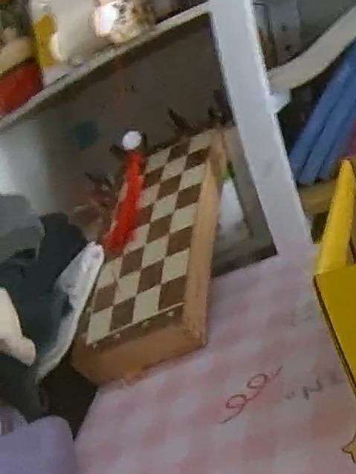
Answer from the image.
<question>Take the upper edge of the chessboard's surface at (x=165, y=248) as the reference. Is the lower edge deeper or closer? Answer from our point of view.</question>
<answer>closer</answer>
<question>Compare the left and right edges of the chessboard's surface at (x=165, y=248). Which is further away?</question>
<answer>the left edge</answer>
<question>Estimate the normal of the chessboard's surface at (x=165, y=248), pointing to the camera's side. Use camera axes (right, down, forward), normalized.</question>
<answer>(-0.50, -0.63, -0.59)</answer>
